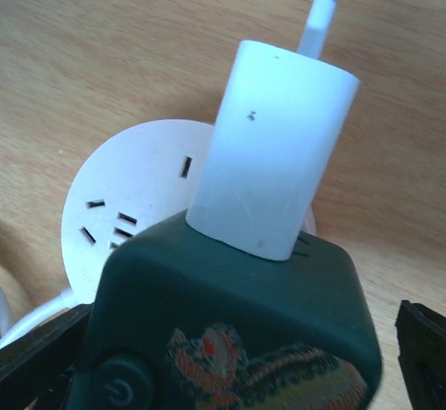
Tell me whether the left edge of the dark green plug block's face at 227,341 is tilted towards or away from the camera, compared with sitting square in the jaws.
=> Away.
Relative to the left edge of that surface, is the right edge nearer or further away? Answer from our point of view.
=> Nearer.
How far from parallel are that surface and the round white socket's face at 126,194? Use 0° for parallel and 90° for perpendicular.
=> 3 deg.
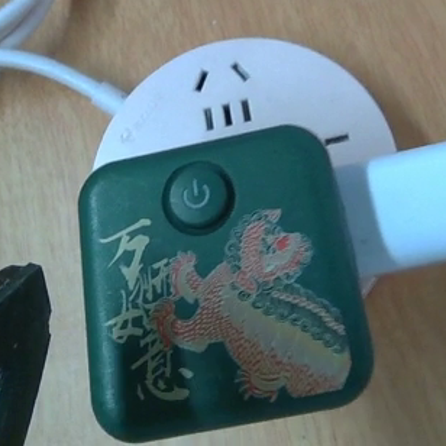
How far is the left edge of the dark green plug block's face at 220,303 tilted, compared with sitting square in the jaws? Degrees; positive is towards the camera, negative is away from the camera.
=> -7
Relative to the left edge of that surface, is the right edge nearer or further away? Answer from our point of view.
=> Nearer.
